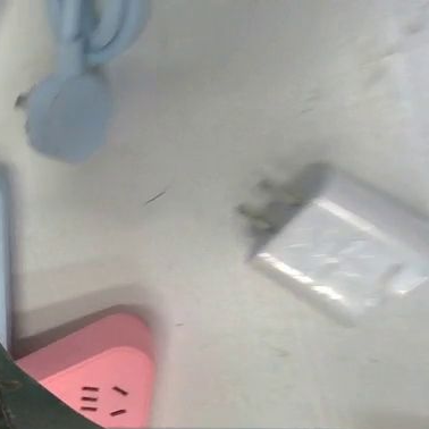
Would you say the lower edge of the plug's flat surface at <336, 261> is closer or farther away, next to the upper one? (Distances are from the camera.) farther away
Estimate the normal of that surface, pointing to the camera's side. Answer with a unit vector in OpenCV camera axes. [-0.13, 0.27, -0.95]
